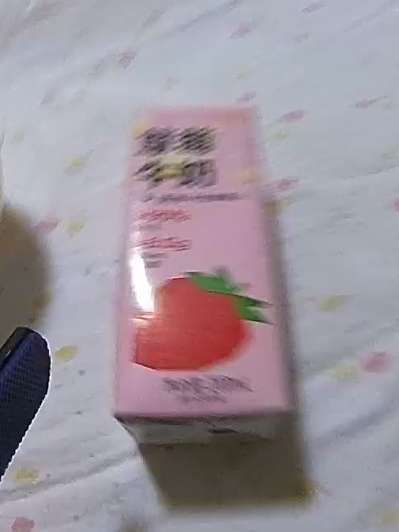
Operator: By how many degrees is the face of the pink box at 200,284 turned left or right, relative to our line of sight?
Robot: 4° left
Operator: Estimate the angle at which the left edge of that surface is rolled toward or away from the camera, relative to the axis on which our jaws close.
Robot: 0°
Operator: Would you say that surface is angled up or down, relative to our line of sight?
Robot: up
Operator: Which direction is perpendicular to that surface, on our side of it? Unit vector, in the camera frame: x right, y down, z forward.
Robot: [-0.06, -0.49, -0.87]
